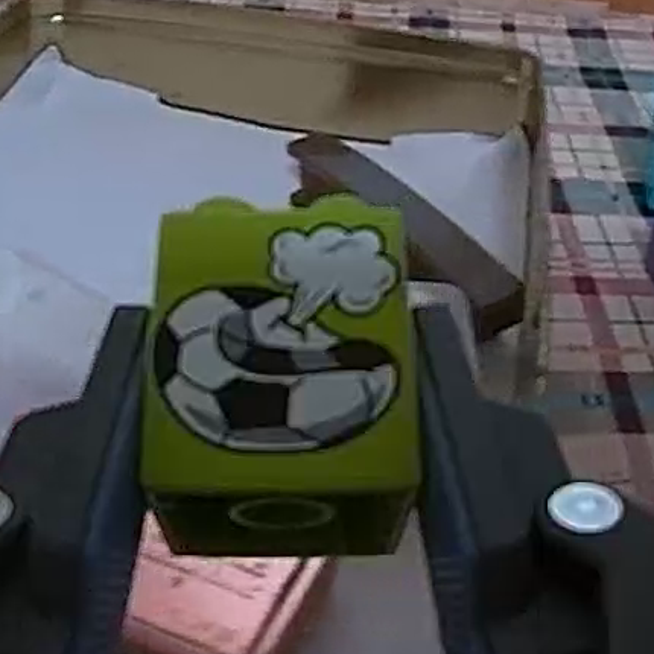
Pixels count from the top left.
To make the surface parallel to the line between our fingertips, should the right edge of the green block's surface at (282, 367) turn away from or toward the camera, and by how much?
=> turn it away from the camera by 3 degrees
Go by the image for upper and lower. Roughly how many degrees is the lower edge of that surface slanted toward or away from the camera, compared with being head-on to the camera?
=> toward by 26 degrees
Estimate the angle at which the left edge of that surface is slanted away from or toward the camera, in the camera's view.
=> away by 3 degrees
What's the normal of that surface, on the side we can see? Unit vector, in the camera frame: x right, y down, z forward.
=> [0.00, -0.48, -0.88]
